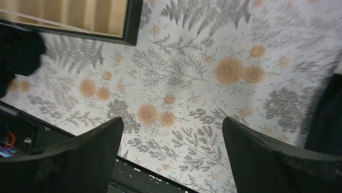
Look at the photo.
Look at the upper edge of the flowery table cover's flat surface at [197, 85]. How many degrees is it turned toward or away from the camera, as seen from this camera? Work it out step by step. Normal (right, down, forward): (-0.24, 0.08, -0.97)
Result: Toward by 1 deg.
